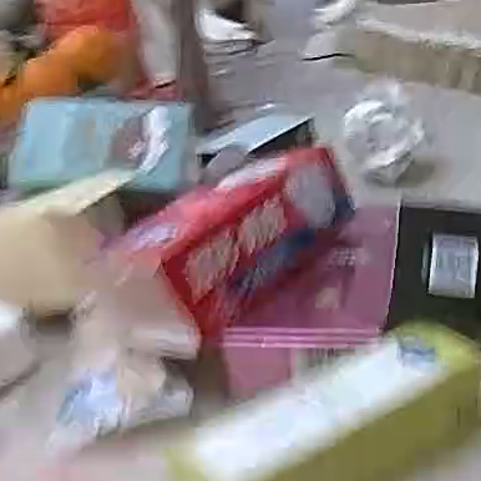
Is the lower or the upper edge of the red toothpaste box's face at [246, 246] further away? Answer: upper
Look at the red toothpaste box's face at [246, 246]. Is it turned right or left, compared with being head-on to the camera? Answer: right
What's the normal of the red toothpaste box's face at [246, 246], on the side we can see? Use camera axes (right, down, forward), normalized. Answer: [0.66, -0.16, -0.73]
